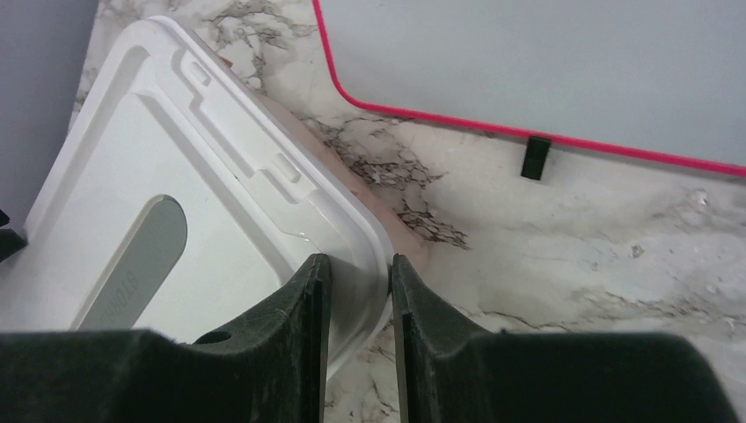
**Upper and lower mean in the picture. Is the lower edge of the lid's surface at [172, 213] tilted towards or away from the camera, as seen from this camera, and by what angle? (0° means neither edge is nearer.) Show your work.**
Normal (right, down, forward): [-0.44, -0.04, -0.90]
Result: 3 deg towards

